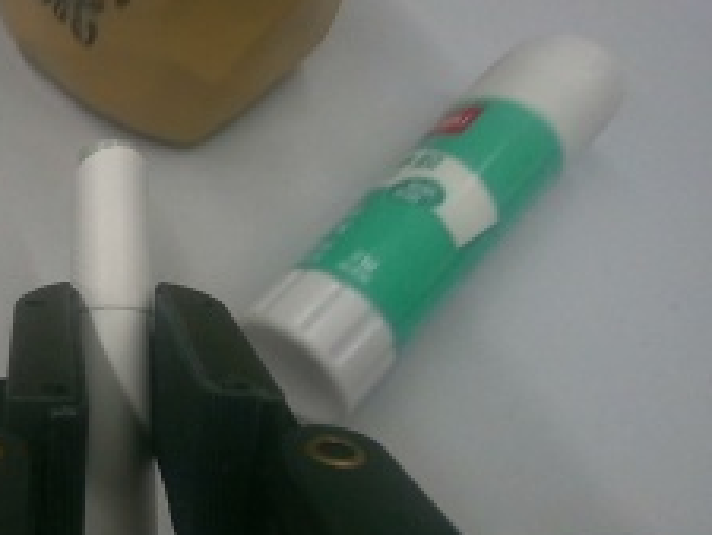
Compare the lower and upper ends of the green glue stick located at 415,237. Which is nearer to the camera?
lower
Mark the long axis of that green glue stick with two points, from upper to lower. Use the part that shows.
593,44 and 272,391
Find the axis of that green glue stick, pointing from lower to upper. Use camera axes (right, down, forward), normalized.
x=0.53, y=-0.62, z=0.58
